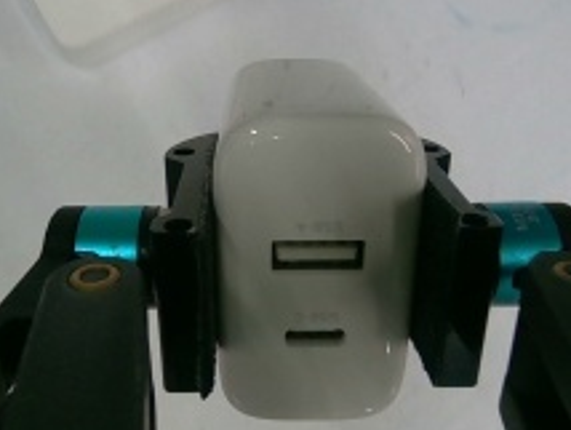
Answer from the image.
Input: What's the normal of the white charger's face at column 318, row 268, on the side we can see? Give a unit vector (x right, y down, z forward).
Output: [0.08, 0.33, -0.94]
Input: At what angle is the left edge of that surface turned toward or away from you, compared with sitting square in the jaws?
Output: 0°
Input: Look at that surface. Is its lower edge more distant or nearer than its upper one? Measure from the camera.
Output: More distant
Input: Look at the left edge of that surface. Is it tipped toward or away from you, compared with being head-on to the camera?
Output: Toward me
